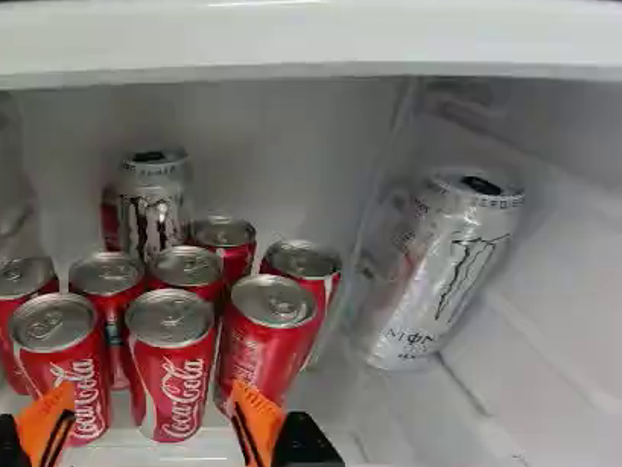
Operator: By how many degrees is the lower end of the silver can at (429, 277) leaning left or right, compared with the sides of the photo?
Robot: left by 29°
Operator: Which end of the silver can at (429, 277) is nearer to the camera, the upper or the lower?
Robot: the upper end
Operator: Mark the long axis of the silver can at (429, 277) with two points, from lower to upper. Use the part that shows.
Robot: (378, 366) and (488, 171)
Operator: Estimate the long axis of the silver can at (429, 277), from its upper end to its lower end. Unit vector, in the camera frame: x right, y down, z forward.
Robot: x=-0.22, y=0.89, z=0.40
